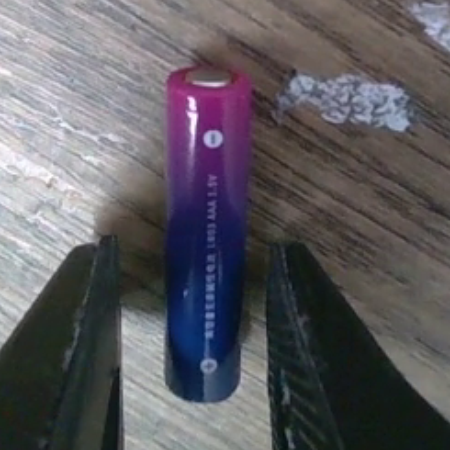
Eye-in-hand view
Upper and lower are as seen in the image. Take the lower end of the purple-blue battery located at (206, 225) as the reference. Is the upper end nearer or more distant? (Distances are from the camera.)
nearer
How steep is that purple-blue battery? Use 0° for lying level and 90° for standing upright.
0 degrees
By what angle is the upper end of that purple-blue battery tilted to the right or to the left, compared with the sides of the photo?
to the right by 2 degrees
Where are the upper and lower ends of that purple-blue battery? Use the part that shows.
(211, 67) and (200, 400)
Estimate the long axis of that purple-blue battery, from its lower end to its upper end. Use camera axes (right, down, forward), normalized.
[0.04, -0.87, -0.50]
